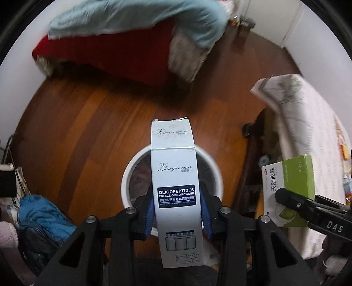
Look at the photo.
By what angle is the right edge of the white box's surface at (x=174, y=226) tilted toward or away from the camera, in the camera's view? 2 degrees away
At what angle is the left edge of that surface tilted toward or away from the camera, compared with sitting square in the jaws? 2 degrees toward
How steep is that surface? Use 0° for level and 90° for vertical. 7 degrees
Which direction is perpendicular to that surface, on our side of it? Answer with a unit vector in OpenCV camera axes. [0.04, -0.24, -0.97]
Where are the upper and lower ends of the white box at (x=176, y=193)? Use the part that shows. (x=171, y=119) and (x=182, y=267)
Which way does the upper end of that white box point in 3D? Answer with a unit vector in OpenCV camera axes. [-0.07, -0.97, 0.25]
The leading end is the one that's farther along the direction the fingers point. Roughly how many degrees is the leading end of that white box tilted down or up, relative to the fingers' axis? 63 degrees up
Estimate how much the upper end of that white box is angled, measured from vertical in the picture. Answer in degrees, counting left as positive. 4
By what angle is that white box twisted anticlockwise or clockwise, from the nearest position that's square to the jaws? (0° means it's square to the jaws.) 5 degrees anticlockwise
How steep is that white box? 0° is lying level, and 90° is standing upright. 7 degrees
